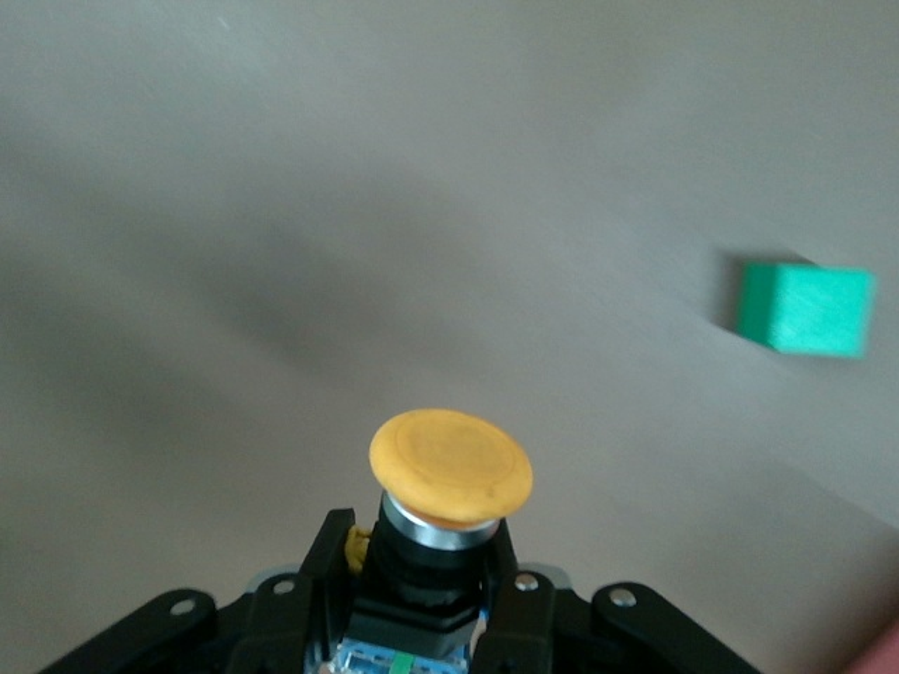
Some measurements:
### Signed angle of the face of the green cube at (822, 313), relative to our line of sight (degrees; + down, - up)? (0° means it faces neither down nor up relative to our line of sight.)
6

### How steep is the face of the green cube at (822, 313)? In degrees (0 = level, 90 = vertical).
3 degrees.

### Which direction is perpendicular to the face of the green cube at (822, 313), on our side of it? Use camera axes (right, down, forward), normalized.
[-0.13, 0.13, -0.98]

